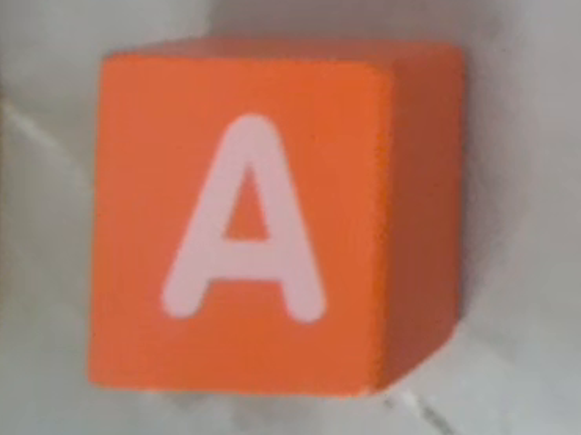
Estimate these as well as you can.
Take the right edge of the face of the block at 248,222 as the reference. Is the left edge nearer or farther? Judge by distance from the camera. farther
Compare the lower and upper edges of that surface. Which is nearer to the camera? the upper edge
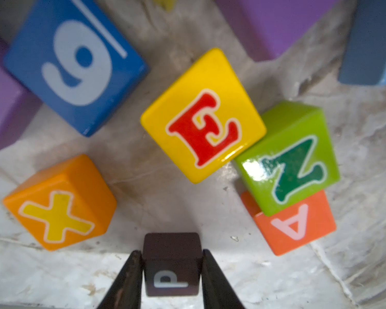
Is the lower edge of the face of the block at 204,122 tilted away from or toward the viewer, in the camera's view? away from the viewer
